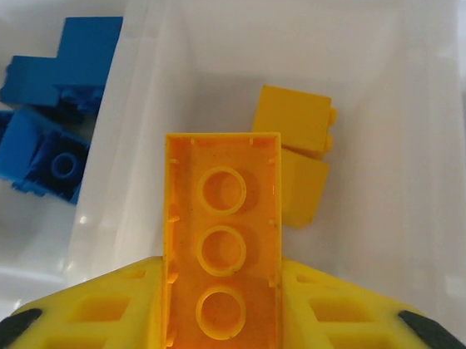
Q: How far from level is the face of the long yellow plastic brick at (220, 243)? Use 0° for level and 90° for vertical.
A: 7 degrees.
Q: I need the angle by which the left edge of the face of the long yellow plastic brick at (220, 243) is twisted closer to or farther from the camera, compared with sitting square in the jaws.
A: Farther by 4 degrees.
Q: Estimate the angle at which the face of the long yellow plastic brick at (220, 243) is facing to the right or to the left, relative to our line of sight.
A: Left by 5 degrees.
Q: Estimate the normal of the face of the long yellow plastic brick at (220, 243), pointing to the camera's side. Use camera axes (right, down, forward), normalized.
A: x=-0.04, y=-0.09, z=-0.99
